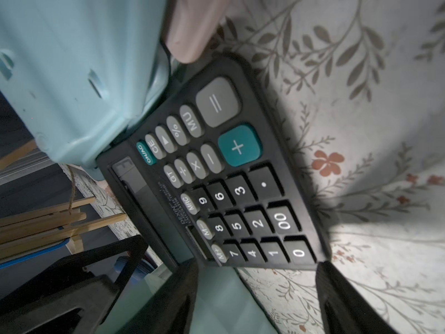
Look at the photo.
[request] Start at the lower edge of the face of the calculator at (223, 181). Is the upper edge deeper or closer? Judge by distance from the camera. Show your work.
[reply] Normal (right, down, forward): x=-0.56, y=0.45, z=-0.70
Result: Closer
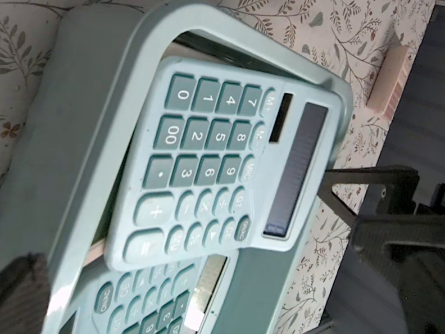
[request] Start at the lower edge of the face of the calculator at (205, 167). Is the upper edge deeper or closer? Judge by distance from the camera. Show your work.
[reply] Normal (right, down, forward): x=0.64, y=0.44, z=-0.63
Result: Closer
